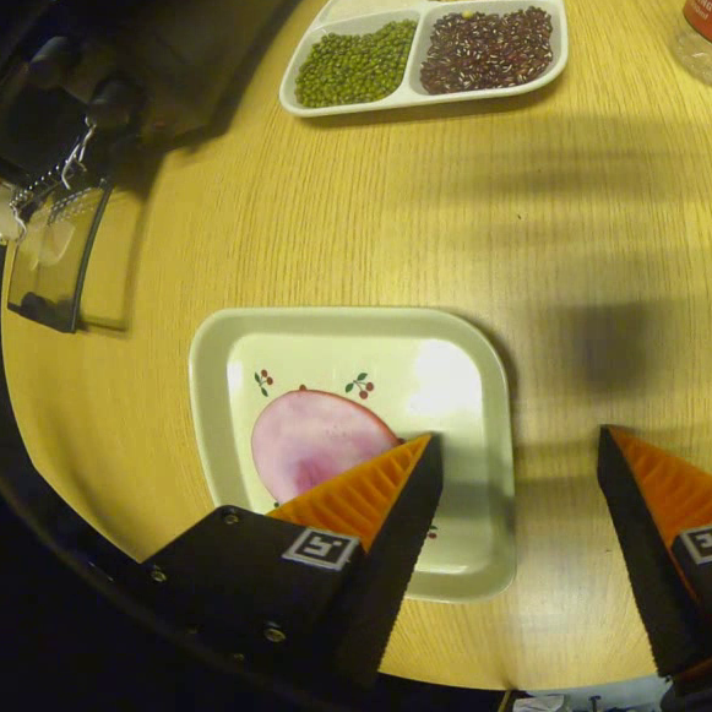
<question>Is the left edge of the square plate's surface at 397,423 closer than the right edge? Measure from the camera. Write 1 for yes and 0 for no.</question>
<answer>0</answer>
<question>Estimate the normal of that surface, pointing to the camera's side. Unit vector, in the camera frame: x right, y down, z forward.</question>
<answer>x=-0.44, y=0.05, z=-0.90</answer>
